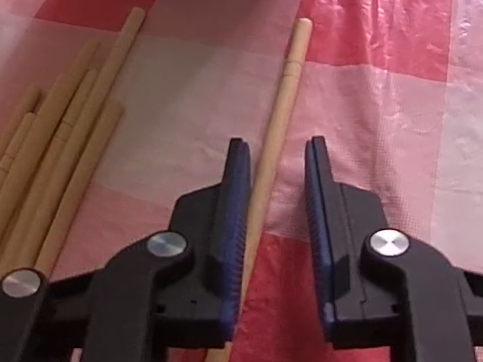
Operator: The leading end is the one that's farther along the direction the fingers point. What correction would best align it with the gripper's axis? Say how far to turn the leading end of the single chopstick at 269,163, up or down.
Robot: Turn it 38 degrees down
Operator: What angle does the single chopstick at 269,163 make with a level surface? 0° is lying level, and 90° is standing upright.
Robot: 1 degree
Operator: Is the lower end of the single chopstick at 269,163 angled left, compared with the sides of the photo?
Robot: Yes
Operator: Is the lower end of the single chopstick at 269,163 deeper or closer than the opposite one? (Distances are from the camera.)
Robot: Closer
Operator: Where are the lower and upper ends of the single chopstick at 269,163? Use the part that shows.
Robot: 235,307 and 303,17
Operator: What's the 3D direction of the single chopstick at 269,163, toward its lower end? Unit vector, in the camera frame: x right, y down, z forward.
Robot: (-0.24, 0.92, -0.32)
